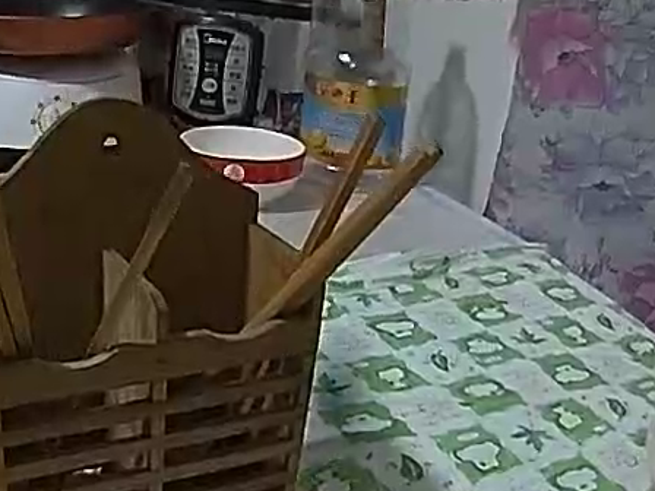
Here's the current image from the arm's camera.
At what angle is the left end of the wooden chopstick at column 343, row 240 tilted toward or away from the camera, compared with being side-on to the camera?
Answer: 24 degrees away
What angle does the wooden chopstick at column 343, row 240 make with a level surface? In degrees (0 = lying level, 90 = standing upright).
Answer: 56 degrees
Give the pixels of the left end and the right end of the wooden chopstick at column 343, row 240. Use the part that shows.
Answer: column 248, row 335 and column 437, row 146
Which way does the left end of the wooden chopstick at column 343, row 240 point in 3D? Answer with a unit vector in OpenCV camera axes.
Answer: [-0.64, 0.65, 0.41]
